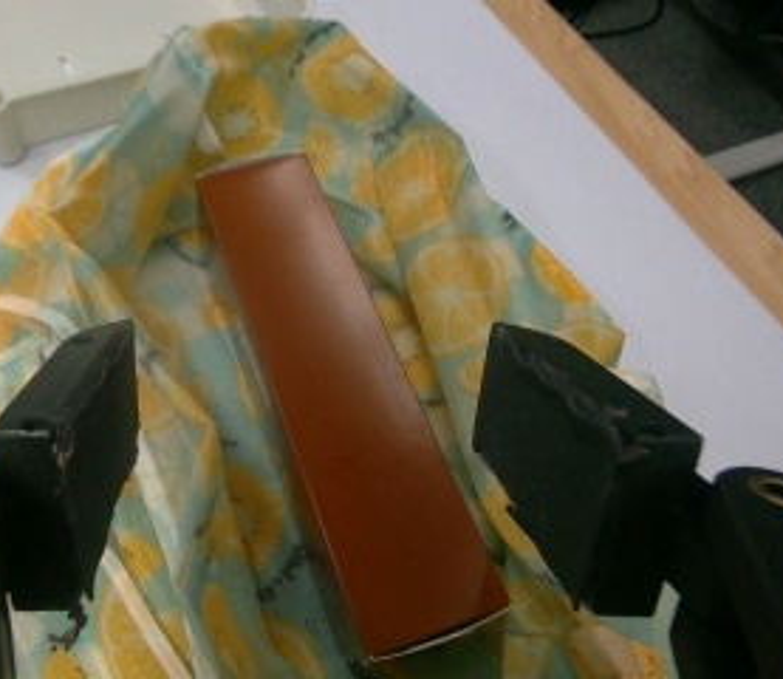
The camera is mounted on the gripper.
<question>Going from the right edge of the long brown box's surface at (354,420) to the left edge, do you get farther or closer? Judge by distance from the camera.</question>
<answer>closer</answer>
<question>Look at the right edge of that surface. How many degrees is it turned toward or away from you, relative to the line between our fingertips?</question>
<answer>away by 4°</answer>
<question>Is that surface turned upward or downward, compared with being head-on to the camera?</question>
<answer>up</answer>
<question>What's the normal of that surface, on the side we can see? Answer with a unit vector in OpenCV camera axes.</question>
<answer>x=0.28, y=-0.43, z=-0.86</answer>
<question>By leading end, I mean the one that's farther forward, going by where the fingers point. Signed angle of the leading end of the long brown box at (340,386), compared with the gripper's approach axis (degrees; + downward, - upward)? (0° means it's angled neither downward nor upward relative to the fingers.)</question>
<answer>-48</answer>
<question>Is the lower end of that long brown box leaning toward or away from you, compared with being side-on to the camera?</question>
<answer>toward</answer>
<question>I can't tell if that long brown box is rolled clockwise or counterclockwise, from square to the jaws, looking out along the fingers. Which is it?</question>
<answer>CCW</answer>
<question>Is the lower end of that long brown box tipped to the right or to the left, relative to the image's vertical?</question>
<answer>right</answer>
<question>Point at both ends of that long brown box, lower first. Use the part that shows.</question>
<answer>(441,639) and (248,157)</answer>
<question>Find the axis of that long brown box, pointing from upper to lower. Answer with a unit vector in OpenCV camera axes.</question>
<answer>x=0.38, y=0.87, z=-0.31</answer>
